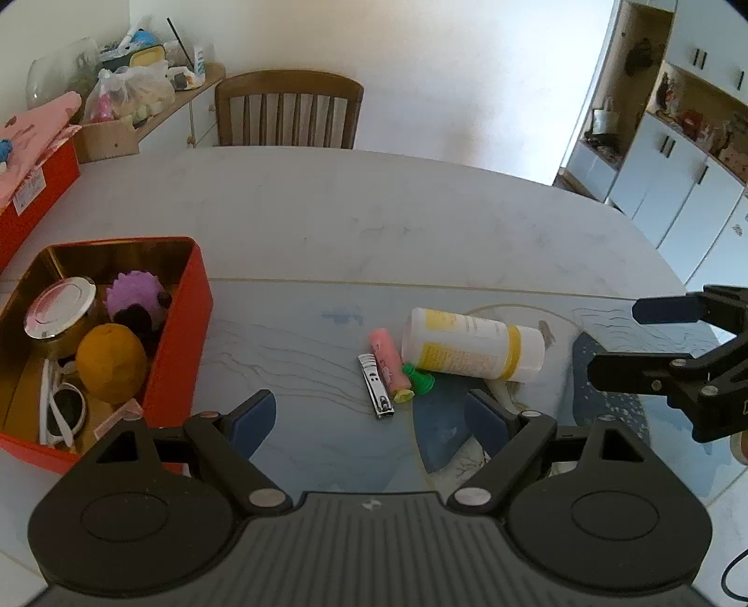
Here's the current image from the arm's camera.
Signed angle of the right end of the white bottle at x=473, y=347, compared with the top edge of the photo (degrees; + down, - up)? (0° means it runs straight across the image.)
10
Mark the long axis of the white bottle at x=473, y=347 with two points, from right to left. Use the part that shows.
x=544, y=360 and x=403, y=334
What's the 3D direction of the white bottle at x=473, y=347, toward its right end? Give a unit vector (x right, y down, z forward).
x=0.98, y=0.20, z=0.06
